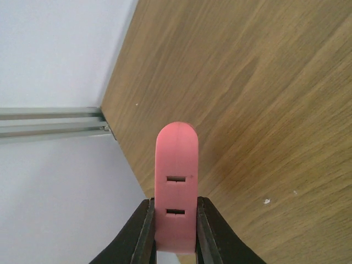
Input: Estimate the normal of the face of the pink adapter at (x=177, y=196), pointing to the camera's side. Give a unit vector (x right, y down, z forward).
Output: [-0.10, -0.05, -0.99]
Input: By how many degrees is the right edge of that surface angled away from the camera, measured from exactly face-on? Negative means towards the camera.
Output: -5
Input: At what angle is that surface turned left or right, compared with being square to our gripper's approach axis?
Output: 6 degrees left
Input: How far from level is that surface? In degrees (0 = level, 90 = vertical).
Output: 42 degrees
